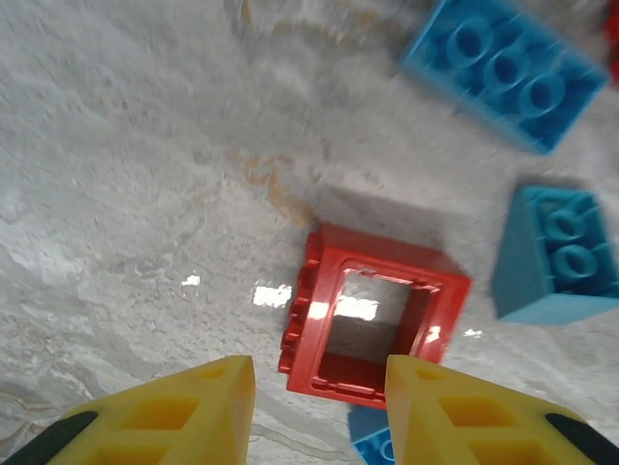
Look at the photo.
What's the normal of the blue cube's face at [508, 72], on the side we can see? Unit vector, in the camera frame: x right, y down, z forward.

(-0.03, 0.37, -0.93)

